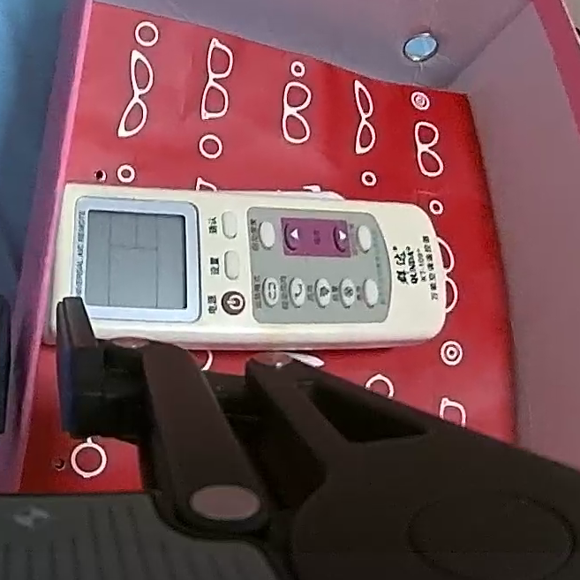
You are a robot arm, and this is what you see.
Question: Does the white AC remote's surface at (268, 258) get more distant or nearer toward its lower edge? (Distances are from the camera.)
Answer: Nearer

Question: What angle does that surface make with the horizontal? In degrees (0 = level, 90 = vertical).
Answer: 7°

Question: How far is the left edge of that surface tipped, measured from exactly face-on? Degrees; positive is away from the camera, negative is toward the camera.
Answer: -24

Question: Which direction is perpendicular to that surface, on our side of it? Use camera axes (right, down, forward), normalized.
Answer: x=0.42, y=-0.25, z=-0.87

